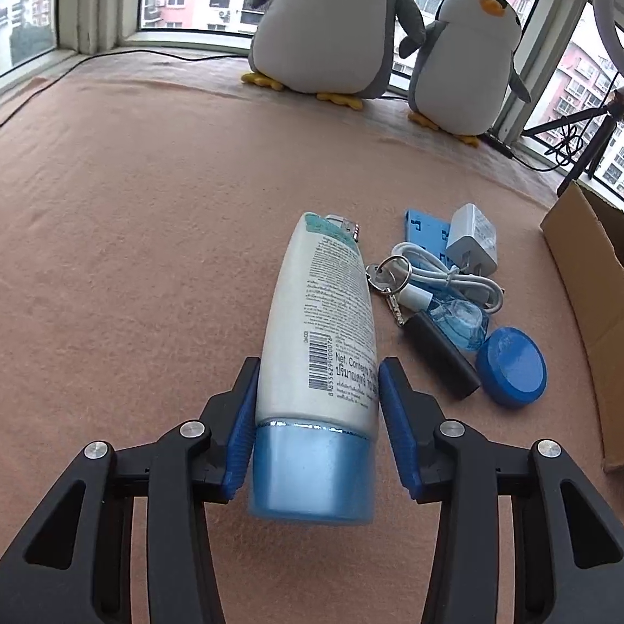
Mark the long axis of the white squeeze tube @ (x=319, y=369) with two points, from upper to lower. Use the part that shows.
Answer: (x=330, y=214) and (x=306, y=522)
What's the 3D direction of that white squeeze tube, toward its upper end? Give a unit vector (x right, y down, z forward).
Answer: x=0.08, y=-0.79, z=0.61
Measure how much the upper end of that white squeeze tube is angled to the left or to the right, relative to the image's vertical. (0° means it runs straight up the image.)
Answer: 4° right
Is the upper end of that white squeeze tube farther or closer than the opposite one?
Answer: farther
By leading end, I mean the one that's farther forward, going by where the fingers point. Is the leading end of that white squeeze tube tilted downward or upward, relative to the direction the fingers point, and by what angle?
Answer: 31° up
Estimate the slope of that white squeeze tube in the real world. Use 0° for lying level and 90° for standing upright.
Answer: 4°
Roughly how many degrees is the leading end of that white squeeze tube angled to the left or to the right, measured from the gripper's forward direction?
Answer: 4° right
